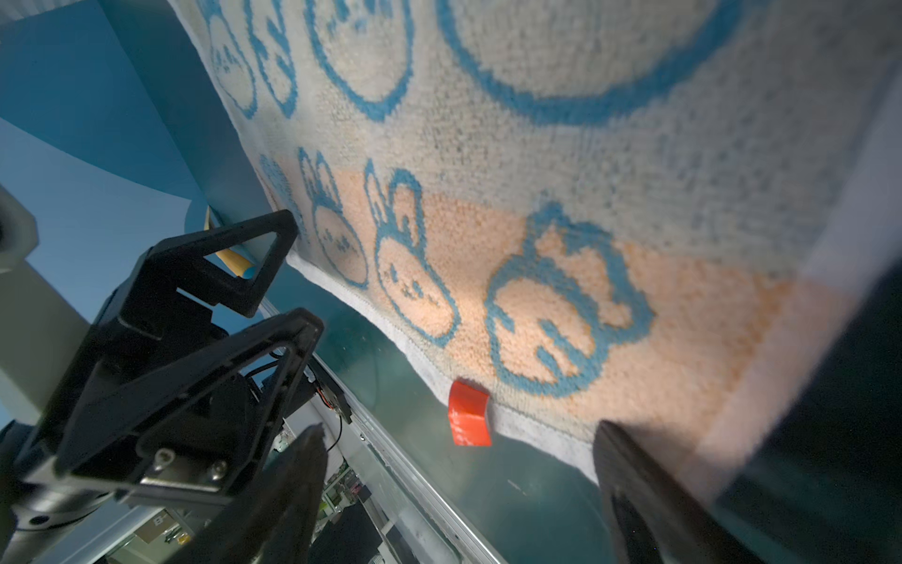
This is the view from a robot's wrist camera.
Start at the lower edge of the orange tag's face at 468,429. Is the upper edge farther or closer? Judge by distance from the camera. Closer
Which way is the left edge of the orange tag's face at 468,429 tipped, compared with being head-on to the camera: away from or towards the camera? Away from the camera
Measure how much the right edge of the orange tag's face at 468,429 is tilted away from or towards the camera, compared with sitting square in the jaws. Towards the camera by 25°
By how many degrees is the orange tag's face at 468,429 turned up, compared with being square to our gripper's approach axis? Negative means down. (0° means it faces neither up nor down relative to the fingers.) -11
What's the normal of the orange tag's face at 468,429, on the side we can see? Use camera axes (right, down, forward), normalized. x=-0.42, y=0.59, z=-0.69
